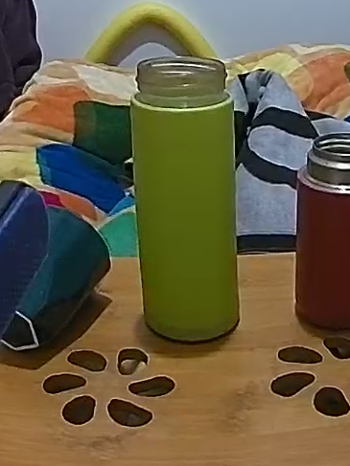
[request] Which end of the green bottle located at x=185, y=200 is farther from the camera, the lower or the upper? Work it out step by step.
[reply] Ends: lower x=190, y=342; upper x=184, y=57
Axis, upper to lower (right, down, forward): [0.02, 0.88, 0.47]
Result: lower
